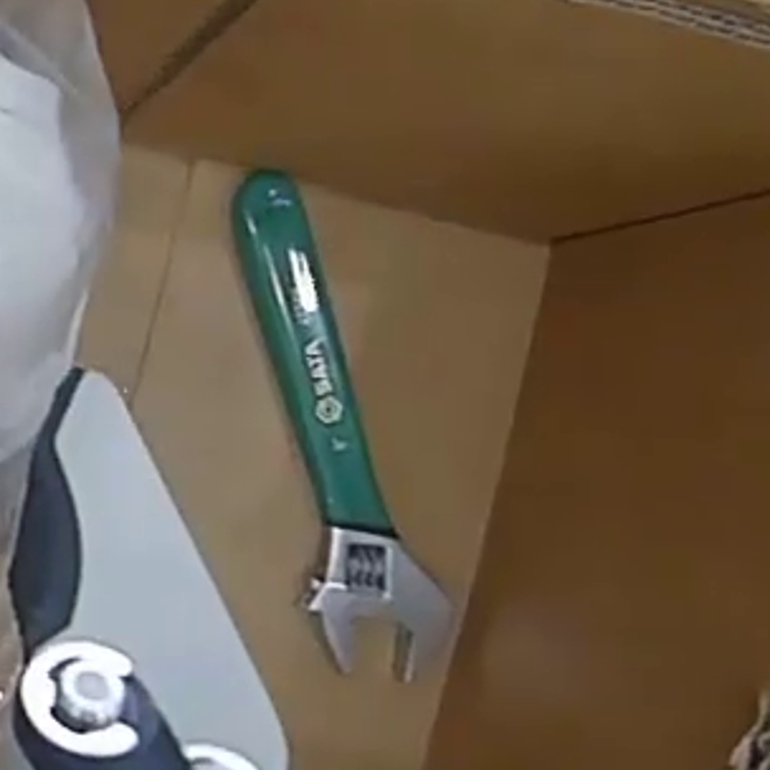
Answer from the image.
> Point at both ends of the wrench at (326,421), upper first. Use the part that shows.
(252,173) and (401,681)
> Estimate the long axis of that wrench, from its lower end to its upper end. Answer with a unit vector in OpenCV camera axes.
(-0.25, -0.95, -0.19)
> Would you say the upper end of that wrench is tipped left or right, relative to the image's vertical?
left
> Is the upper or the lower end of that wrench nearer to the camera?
upper
